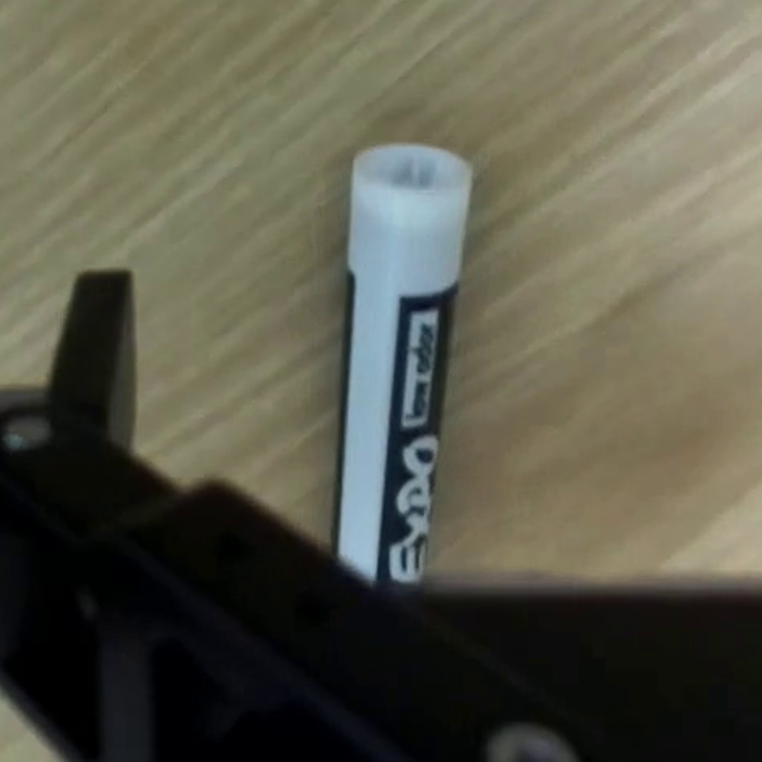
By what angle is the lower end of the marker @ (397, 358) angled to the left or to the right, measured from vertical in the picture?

left by 5 degrees

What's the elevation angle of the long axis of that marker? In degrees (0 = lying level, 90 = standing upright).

3 degrees

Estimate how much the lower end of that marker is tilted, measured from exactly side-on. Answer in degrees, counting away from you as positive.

31

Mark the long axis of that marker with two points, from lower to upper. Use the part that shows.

(377, 583) and (416, 144)

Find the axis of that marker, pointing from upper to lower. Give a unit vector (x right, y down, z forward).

(-0.08, 0.85, 0.52)

